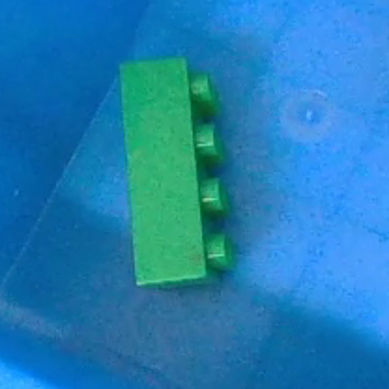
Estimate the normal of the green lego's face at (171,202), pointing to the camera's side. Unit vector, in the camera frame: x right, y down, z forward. x=-0.15, y=-0.12, z=-0.98
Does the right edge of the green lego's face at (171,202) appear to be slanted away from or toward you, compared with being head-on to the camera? toward
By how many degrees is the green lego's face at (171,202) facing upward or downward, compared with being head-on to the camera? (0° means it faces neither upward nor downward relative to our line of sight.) 7 degrees up
